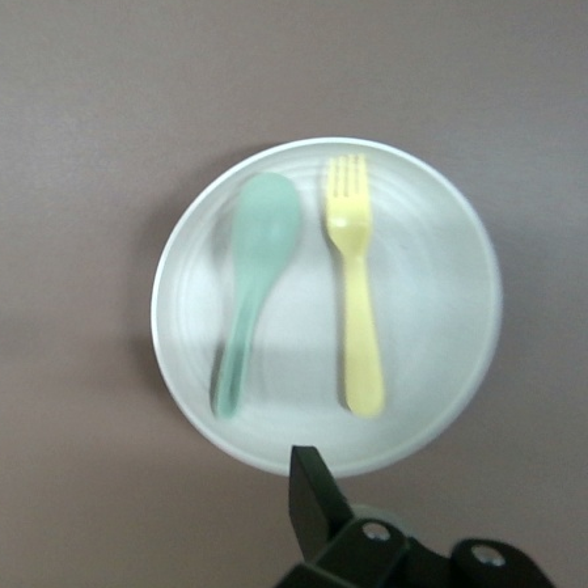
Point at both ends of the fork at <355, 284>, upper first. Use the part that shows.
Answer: <343, 155> and <367, 415>
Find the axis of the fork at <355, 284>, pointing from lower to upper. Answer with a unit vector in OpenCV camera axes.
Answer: (-0.10, -0.97, -0.21)
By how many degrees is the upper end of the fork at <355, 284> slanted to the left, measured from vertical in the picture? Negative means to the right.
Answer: 5
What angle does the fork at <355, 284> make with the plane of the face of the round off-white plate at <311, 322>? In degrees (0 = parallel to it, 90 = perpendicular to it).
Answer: 0 degrees
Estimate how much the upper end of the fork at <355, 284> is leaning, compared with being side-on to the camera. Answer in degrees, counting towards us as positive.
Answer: 13
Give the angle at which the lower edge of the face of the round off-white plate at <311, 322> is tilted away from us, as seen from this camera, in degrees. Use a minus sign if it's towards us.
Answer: 15
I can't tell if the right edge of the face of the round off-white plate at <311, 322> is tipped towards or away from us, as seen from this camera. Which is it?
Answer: away
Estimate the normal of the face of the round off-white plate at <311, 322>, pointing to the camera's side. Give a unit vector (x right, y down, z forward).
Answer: (0.22, 0.19, -0.96)
